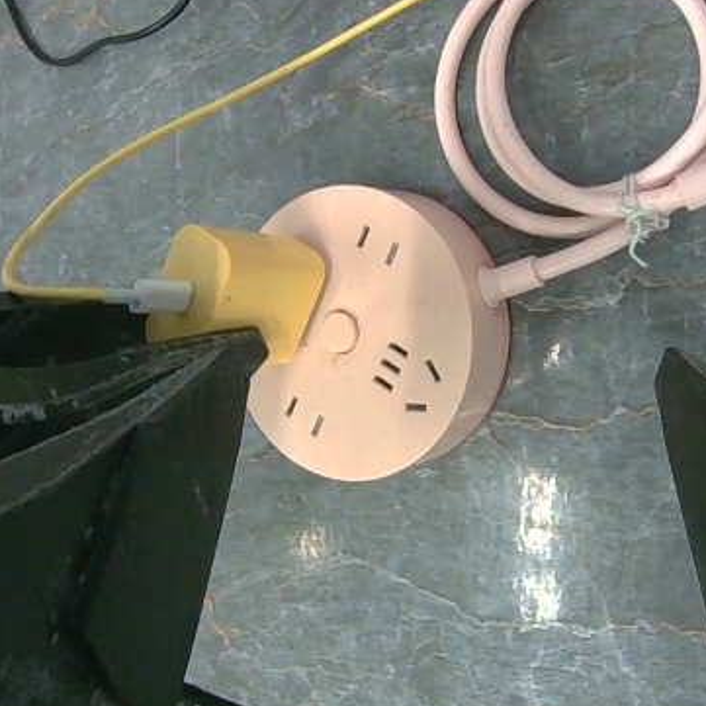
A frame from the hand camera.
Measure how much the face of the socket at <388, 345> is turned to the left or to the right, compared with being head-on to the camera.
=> 30° left
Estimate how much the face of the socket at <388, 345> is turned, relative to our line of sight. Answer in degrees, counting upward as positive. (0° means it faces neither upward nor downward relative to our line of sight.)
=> -4
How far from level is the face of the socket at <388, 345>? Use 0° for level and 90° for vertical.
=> 2°
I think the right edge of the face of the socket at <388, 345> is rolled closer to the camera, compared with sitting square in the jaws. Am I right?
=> Yes
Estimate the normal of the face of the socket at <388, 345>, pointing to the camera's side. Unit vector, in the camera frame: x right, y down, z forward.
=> x=-0.54, y=0.07, z=-0.84
